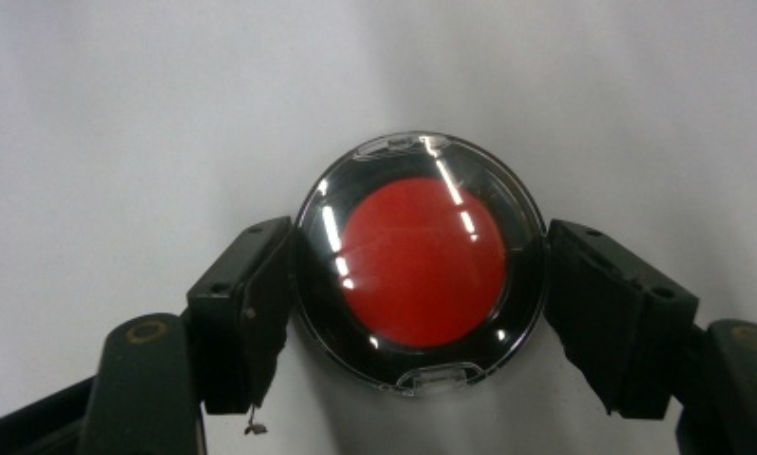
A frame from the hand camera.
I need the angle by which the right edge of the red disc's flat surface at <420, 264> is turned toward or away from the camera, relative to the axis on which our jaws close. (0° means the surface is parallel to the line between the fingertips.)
Toward by 1°.
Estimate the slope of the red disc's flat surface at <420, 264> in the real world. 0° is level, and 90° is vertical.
0°.
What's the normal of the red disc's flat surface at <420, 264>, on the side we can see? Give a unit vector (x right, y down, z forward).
[-0.01, -0.07, -1.00]
